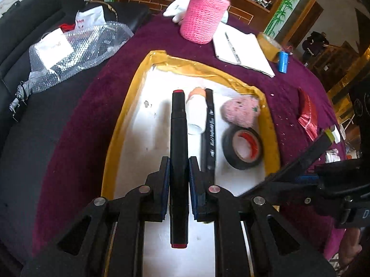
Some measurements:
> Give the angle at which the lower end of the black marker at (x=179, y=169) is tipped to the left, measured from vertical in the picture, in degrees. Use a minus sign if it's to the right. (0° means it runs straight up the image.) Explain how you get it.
Ends: lower (x=180, y=248); upper (x=178, y=90)
Result: -1
